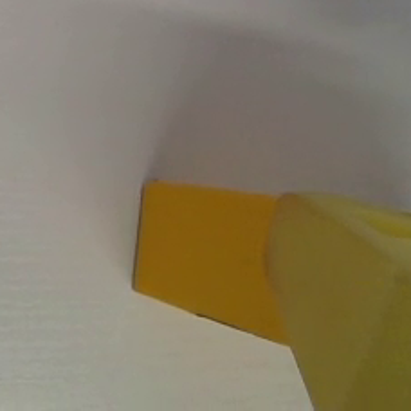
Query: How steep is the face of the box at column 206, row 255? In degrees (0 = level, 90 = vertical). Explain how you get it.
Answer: Normal (right, down, forward): x=-0.68, y=-0.02, z=-0.73
Up: x=0.68, y=0.06, z=-0.73
Result: 86 deg
